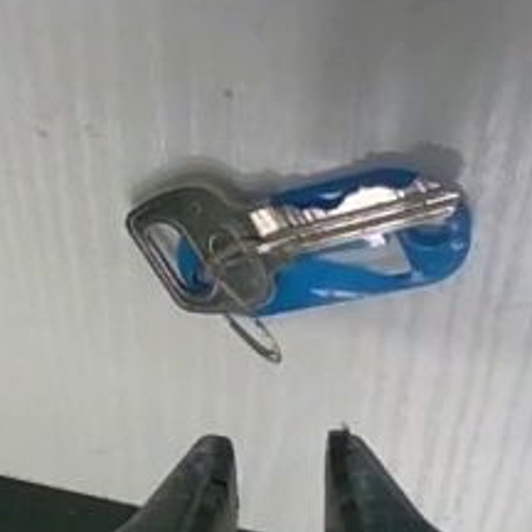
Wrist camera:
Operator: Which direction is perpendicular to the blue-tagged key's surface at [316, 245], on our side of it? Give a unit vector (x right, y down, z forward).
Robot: [-0.25, 0.62, -0.74]
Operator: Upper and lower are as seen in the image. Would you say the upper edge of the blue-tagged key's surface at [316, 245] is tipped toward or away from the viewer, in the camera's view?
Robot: toward the viewer
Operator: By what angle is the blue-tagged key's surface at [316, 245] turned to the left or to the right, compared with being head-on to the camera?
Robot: to the left by 16 deg
